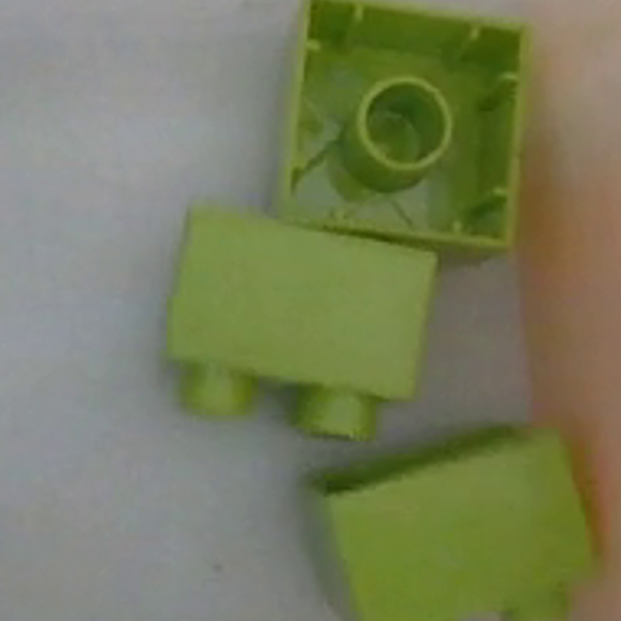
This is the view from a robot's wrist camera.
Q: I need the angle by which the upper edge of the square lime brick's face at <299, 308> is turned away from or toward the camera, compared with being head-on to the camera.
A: toward by 2 deg
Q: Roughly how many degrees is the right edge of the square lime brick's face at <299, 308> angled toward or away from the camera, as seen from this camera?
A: away by 1 deg
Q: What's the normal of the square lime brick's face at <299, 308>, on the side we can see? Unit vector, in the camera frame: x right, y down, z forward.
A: x=0.02, y=0.04, z=-1.00
